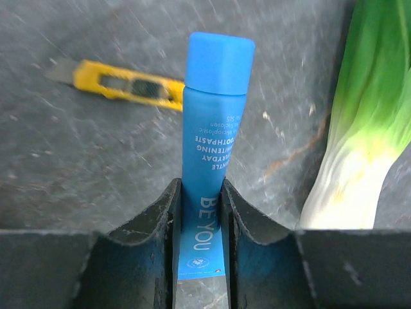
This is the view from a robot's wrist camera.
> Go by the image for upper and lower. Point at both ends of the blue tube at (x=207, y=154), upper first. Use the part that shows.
(x=220, y=34) and (x=194, y=273)
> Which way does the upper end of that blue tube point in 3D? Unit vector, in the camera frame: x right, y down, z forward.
[0.09, -0.87, -0.49]
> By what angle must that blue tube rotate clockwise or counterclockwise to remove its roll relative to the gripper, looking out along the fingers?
turn it 6 deg counterclockwise
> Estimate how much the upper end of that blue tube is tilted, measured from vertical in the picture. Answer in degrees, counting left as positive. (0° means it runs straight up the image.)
-6
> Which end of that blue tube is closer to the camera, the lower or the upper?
the upper end
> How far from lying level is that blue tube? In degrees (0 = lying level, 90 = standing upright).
21 deg
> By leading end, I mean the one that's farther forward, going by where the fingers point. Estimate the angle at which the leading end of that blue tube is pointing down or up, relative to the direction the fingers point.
69 deg up
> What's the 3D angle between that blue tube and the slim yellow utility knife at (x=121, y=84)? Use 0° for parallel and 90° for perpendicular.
82 deg
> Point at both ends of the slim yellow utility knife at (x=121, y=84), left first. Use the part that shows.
(x=45, y=66) and (x=184, y=98)
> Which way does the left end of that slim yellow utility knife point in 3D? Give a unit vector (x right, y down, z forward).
[-0.97, -0.20, -0.12]
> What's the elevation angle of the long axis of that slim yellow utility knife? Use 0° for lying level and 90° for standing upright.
5 deg
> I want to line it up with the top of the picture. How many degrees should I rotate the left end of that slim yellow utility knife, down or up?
turn it 13 deg down
